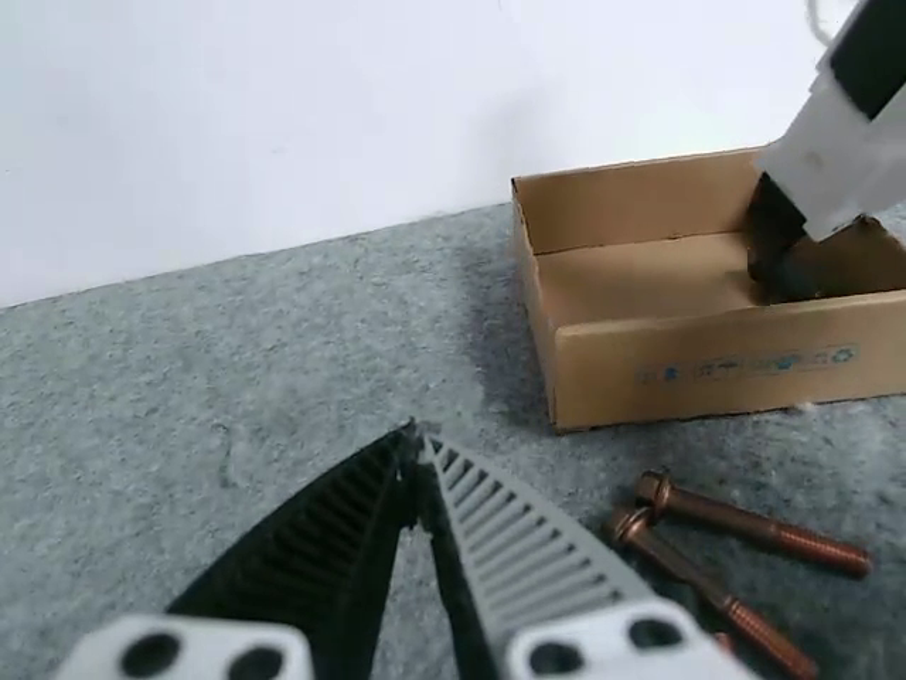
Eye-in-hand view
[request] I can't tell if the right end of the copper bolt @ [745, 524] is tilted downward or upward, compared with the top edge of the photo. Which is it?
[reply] Down.
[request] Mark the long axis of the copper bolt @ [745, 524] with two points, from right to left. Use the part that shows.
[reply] [871, 565] and [636, 488]
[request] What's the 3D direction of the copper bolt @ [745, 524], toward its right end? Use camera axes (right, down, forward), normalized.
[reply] (0.87, 0.23, -0.43)
